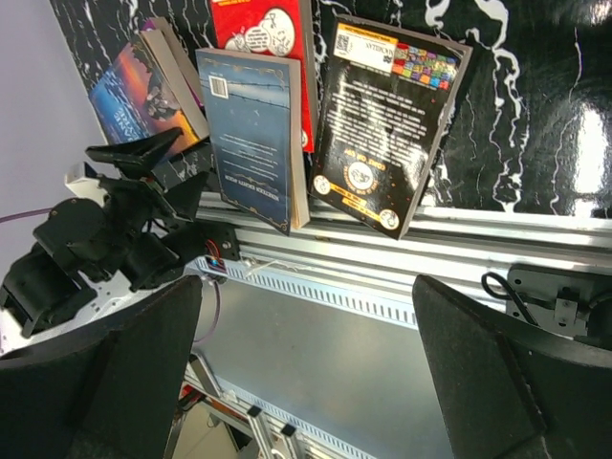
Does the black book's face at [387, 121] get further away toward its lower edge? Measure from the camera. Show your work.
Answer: Normal (right, down, forward): [-0.61, 0.42, -0.67]
Result: yes
